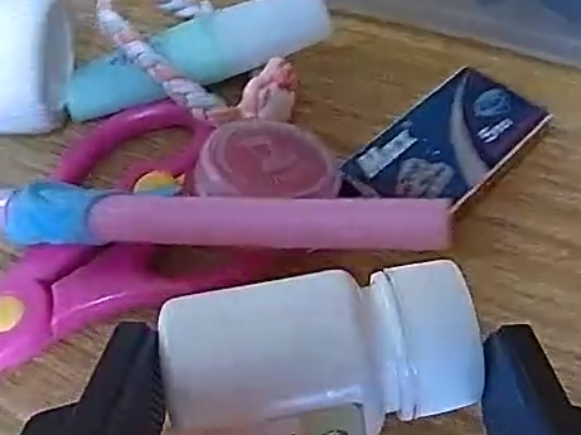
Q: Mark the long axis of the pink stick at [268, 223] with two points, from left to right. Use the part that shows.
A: [87, 215] and [450, 228]
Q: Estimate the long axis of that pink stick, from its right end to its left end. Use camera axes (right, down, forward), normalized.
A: x=-0.94, y=-0.03, z=0.34
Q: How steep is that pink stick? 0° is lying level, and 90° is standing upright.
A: 8°
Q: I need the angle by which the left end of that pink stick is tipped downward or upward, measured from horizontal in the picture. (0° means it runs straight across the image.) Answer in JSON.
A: {"direction": "up", "degrees": 2}
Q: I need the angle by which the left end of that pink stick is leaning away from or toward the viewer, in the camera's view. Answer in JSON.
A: {"direction": "away", "degrees": 23}
